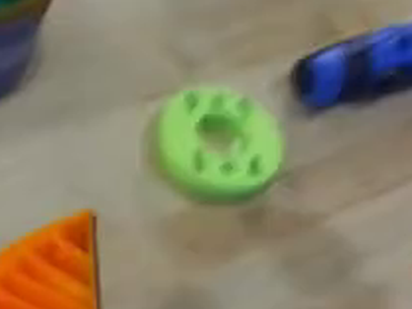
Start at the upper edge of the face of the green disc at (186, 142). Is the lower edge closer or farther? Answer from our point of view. Closer
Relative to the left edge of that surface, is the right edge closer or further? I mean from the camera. Further
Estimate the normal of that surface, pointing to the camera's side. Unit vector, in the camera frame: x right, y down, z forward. [0.30, -0.60, -0.74]
